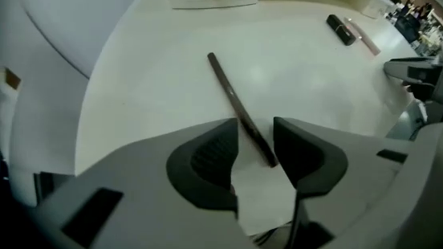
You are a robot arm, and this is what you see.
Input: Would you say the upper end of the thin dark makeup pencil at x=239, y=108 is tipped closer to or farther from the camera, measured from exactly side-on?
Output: farther
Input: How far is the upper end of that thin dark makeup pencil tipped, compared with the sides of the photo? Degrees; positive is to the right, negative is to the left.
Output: -30
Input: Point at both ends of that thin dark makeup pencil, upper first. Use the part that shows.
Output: x=210, y=53 and x=275, y=166
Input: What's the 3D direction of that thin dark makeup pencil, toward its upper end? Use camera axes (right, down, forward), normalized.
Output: [-0.46, -0.88, 0.08]
